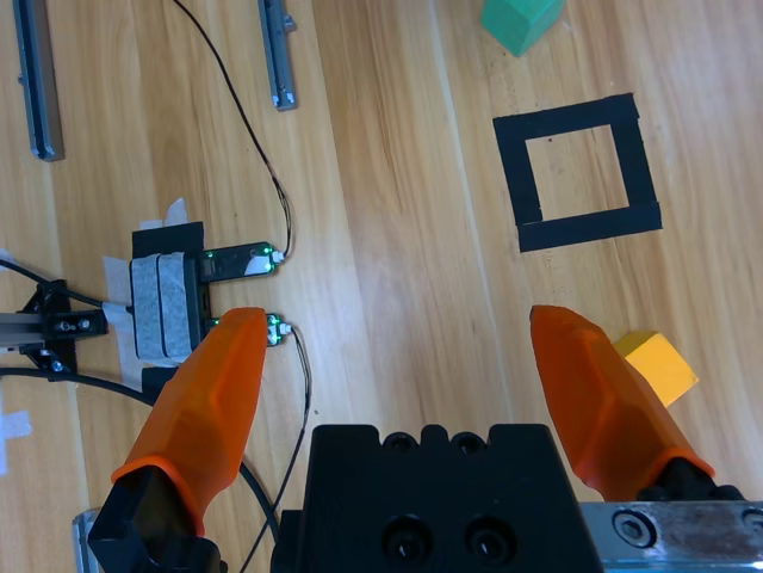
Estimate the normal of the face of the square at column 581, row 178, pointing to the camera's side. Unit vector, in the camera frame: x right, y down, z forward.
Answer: [-0.06, -0.09, -0.99]
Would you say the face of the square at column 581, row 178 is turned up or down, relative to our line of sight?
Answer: Up.
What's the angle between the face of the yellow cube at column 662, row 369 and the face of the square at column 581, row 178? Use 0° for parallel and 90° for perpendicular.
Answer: 1°.
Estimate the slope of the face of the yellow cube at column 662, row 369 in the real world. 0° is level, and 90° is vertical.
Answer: 1°.
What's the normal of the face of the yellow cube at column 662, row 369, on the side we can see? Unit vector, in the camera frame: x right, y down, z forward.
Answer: [-0.08, -0.07, -0.99]
